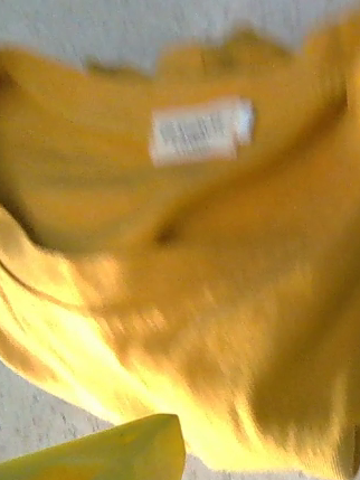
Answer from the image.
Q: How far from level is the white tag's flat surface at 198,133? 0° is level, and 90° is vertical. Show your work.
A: Normal (right, down, forward): x=-0.70, y=-0.26, z=-0.67
Up: x=-0.65, y=-0.17, z=-0.74
Result: 7 deg.
